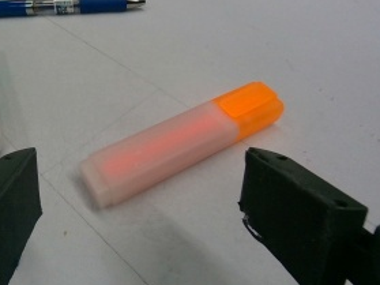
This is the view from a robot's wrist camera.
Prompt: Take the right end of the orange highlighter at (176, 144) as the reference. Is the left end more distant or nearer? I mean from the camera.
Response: nearer

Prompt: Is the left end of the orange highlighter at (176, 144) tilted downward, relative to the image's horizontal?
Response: yes

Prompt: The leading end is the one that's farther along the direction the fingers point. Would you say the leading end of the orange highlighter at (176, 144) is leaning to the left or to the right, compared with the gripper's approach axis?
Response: right

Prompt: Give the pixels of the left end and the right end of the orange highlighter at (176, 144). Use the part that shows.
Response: (86, 187) and (278, 95)

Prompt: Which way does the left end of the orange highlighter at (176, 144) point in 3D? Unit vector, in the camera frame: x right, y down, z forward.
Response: (-0.79, 0.39, -0.48)

